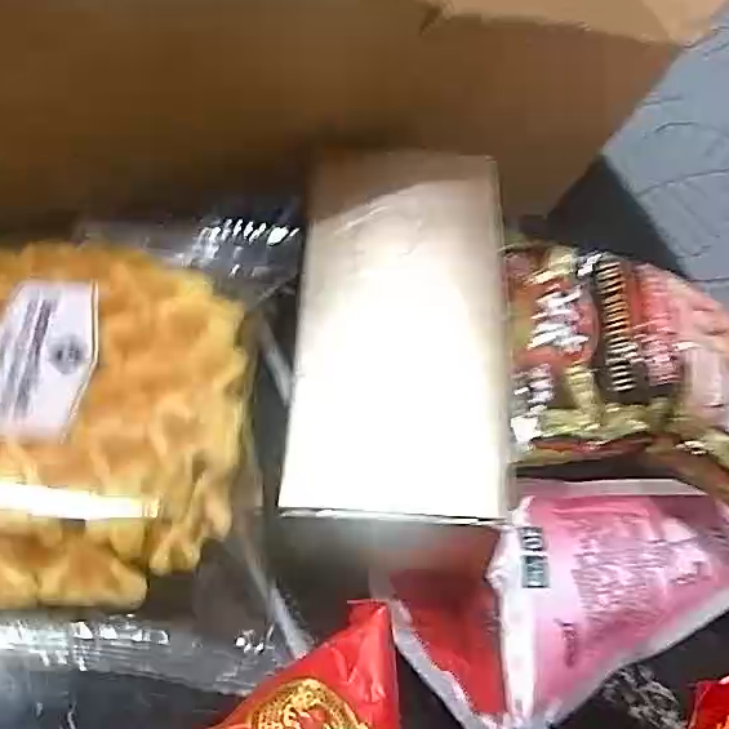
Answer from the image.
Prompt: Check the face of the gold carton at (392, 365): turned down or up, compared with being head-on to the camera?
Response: Up.

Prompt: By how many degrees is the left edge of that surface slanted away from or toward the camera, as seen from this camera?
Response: 3 degrees toward.

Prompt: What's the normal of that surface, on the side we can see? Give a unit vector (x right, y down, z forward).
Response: x=0.01, y=-0.55, z=-0.84

